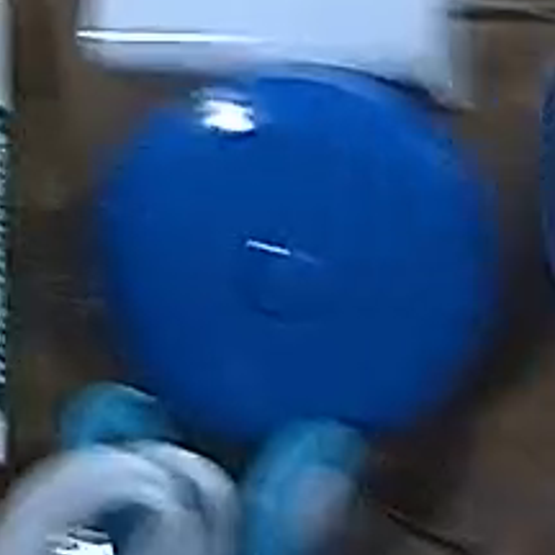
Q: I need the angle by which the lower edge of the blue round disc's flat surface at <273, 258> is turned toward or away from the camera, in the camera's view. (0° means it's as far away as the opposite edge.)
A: Away from the camera by 12 degrees
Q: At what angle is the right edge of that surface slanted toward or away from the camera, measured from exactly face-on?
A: Toward the camera by 17 degrees
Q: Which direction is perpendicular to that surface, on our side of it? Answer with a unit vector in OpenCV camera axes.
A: x=-0.29, y=0.21, z=-0.93
